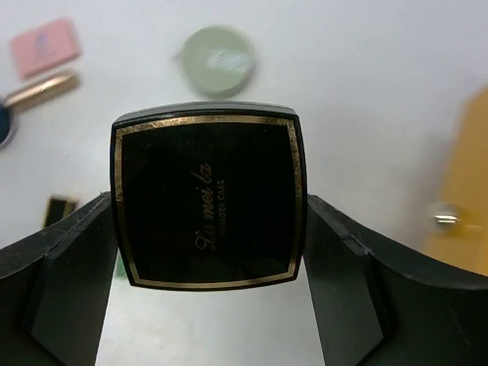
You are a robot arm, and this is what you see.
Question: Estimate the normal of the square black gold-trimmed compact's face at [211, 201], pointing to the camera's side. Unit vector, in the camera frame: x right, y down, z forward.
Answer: x=0.08, y=0.29, z=-0.95

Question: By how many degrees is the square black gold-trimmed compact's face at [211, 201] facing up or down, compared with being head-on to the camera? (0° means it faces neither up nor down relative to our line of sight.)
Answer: 20° down

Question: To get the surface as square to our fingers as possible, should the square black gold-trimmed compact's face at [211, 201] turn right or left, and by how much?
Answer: Turn it 1° left

